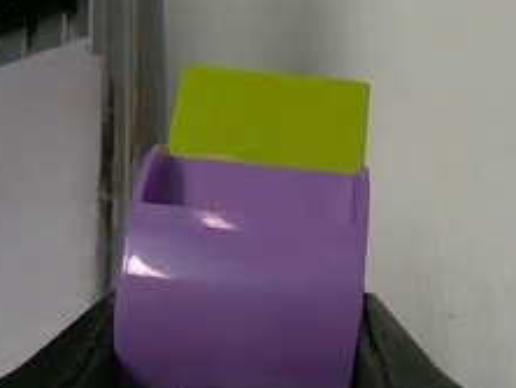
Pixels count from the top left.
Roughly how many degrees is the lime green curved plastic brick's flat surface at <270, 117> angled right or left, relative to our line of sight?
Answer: 3° right
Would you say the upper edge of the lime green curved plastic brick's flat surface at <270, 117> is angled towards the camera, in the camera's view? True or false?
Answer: false
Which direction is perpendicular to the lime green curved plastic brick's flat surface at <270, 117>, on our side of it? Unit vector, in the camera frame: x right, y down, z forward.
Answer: (0.03, -0.59, -0.81)
